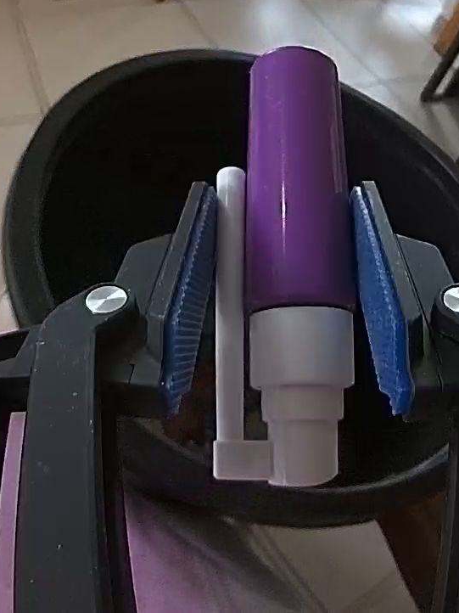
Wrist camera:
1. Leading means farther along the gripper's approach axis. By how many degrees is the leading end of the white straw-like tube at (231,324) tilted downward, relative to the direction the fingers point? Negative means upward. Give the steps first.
Ends: upper (230,166); lower (236,479)
Axis, lower to upper (right, down, forward): [-0.01, -0.99, 0.16]
Fingers: [0.06, -0.64, 0.76]
Result: -41
